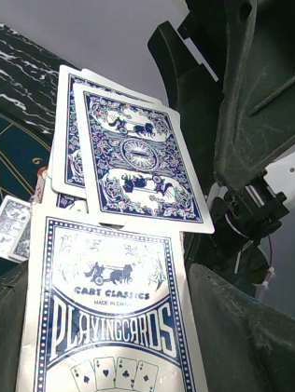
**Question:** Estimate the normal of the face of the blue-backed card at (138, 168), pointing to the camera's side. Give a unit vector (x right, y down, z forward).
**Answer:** (0.46, -0.60, -0.65)

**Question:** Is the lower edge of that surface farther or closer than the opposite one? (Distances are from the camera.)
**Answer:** closer

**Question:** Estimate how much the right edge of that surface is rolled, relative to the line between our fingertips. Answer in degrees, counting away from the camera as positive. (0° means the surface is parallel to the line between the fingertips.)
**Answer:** 24

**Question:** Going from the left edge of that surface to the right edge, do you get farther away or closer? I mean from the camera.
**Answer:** farther away

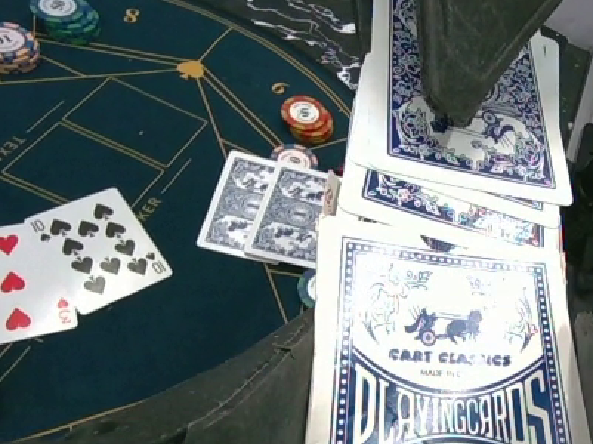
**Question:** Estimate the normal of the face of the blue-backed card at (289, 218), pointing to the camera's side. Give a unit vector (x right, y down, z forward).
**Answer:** (-0.02, -0.47, -0.88)

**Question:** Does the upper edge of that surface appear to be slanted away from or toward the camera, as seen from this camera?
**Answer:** away

